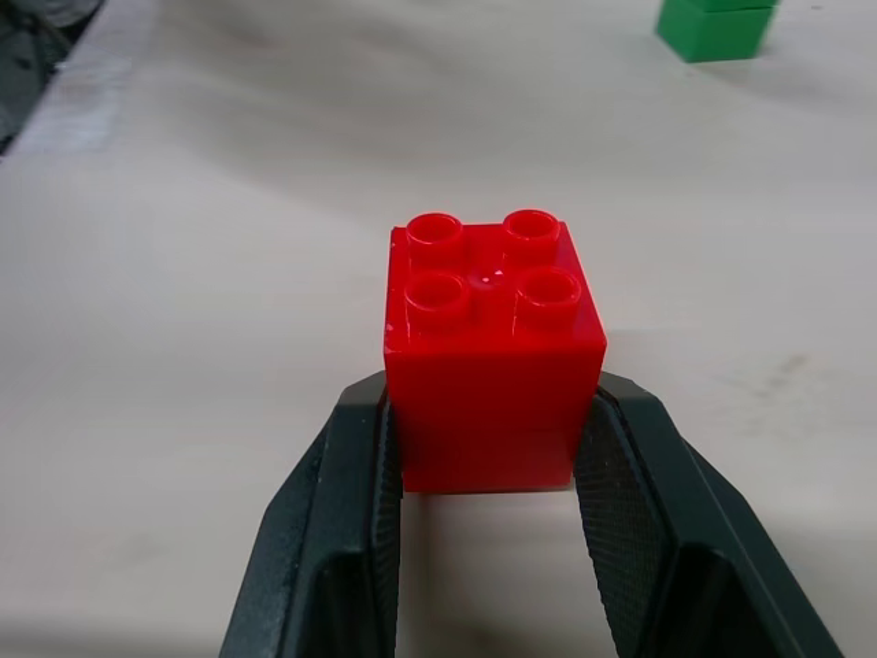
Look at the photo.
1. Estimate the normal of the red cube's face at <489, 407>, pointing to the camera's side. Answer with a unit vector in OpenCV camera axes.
[0.03, 0.64, -0.77]
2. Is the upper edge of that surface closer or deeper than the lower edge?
closer
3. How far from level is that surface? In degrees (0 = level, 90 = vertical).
80 deg
